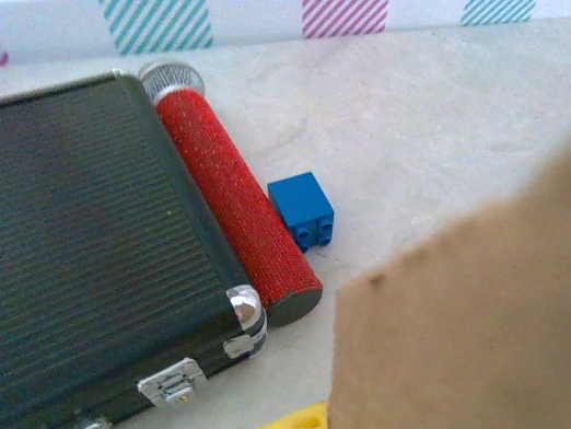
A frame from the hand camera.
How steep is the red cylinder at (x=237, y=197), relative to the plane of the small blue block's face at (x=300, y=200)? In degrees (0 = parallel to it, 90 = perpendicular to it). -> 2°.
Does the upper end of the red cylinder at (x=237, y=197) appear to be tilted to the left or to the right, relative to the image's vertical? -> Left.
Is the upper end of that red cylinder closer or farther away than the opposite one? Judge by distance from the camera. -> Farther away.
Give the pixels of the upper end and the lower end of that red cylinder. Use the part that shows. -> (x=159, y=59) and (x=305, y=315)
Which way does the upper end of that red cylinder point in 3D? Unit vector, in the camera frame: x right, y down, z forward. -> [-0.44, -0.72, 0.54]
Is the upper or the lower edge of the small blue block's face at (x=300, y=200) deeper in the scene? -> Upper.
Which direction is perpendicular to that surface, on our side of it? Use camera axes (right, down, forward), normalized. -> [-0.03, -0.62, -0.78]
